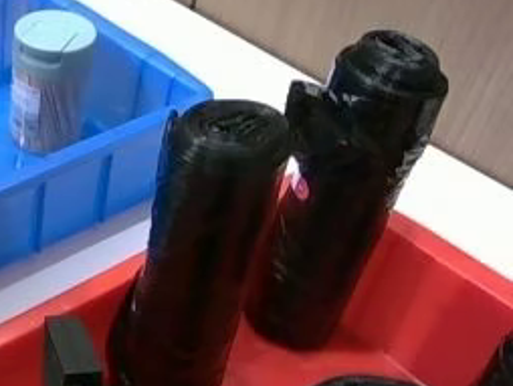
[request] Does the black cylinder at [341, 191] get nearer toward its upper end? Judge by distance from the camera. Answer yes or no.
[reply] Yes.
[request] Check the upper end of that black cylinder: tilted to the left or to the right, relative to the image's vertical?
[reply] To the right.
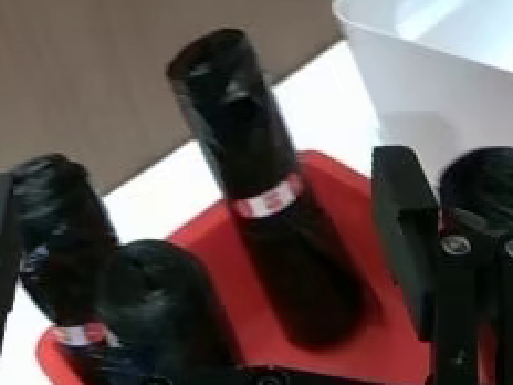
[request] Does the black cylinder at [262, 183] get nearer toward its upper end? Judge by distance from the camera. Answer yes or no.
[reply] Yes.
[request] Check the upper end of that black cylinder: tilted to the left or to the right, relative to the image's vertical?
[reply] To the left.
